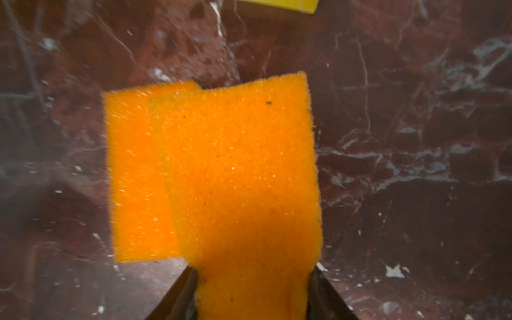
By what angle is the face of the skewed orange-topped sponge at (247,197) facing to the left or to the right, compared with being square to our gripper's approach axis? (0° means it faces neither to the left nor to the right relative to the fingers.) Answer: Left by 4°
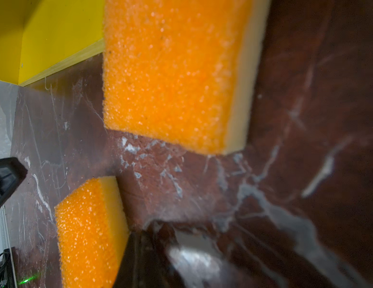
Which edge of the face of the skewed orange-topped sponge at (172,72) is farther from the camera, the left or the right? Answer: Left
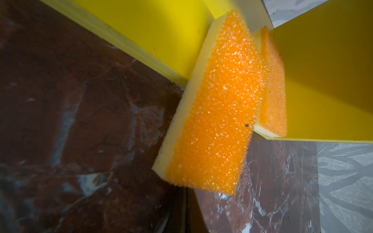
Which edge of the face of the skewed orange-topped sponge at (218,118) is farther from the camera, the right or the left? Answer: Right
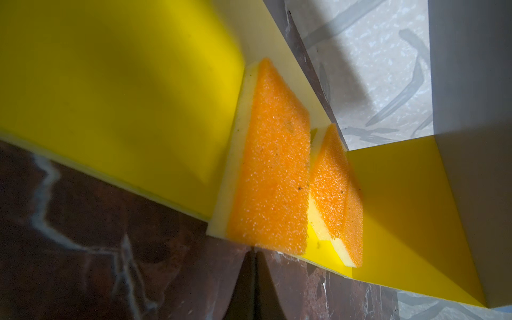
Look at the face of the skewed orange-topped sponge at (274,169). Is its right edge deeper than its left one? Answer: Yes
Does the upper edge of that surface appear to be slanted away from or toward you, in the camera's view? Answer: Away
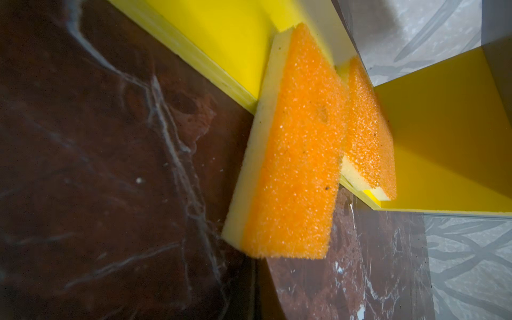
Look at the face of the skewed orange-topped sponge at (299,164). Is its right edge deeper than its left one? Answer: Yes
